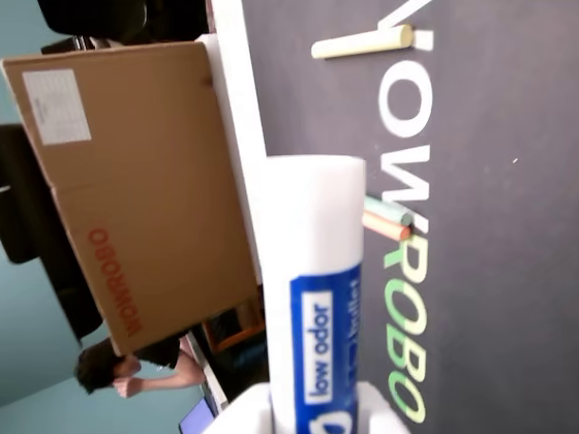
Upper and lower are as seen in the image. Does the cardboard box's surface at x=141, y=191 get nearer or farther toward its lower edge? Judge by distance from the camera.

Farther

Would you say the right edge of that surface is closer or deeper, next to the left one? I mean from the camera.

Deeper

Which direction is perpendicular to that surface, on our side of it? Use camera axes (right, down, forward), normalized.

x=0.48, y=0.25, z=-0.84

